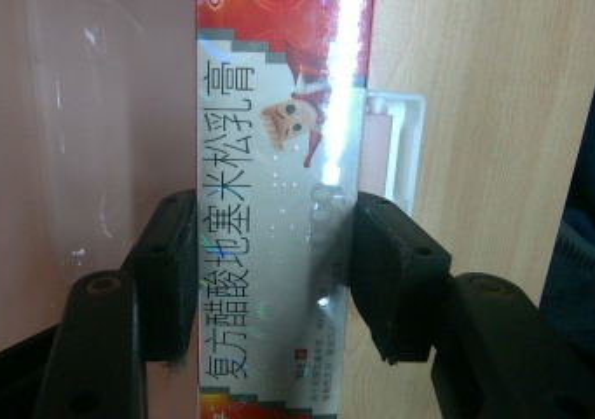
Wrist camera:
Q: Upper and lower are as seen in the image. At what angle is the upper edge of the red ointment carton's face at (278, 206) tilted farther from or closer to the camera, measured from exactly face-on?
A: closer to the camera by 10°
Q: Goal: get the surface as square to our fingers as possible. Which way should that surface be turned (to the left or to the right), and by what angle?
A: turn it to the left by 1°
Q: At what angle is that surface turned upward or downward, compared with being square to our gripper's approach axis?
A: upward by 8°
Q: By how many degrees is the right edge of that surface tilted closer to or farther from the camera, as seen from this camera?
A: farther from the camera by 7°
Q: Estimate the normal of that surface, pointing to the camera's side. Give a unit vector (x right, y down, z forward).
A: x=0.16, y=0.17, z=-0.97
